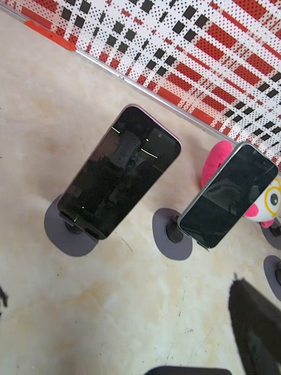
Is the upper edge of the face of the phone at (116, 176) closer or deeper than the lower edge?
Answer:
Closer.
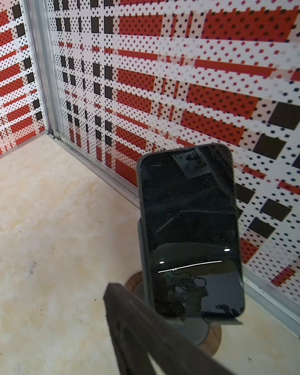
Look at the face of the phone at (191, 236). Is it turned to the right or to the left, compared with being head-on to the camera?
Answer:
To the right.
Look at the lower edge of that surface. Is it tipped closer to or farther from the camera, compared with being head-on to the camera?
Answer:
Farther from the camera.
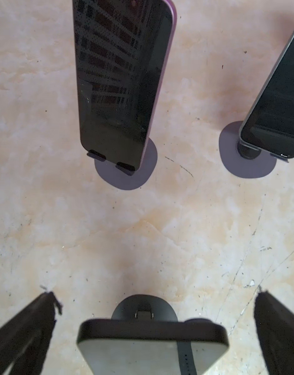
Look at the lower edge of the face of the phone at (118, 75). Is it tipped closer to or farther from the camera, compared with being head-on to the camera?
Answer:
Farther from the camera.
